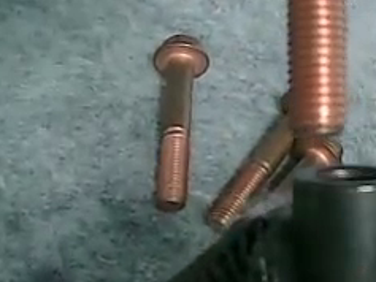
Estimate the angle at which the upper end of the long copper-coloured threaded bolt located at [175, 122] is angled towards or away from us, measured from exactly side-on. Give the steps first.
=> Ends: upper [180, 35]; lower [170, 211]
Axis, lower to upper (right, down, forward): (0.02, -0.75, 0.66)
Result: away by 43 deg
